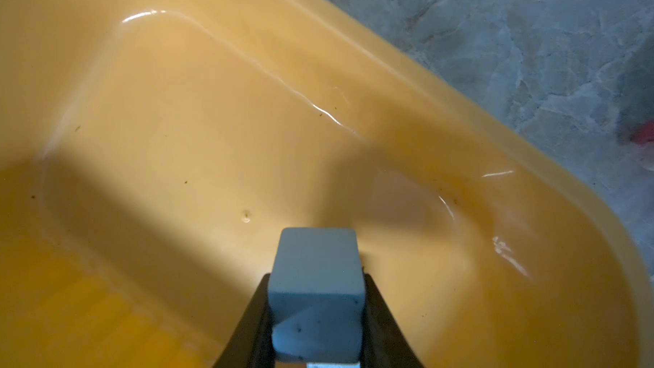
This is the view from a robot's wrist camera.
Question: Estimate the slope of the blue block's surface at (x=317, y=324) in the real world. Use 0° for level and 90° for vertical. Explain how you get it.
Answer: Normal (right, down, forward): x=0.05, y=0.27, z=-0.96
Up: x=0.01, y=0.17, z=-0.99
Result: 6 deg

